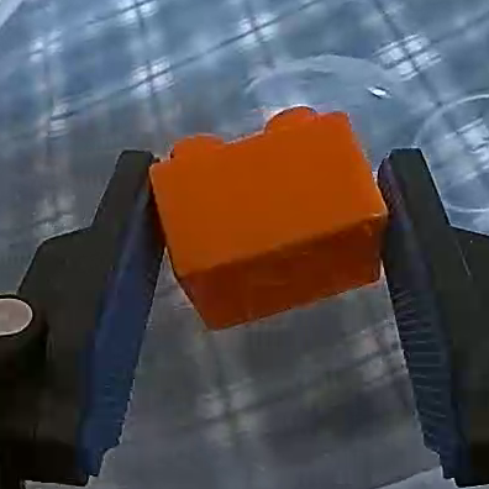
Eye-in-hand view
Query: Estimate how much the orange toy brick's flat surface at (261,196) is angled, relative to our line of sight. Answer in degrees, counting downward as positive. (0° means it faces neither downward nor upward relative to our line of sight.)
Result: -25
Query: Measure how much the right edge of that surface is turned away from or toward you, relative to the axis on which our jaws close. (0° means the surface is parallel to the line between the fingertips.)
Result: toward me by 6 degrees
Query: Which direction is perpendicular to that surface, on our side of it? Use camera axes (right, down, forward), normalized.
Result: x=-0.14, y=-0.36, z=-0.92
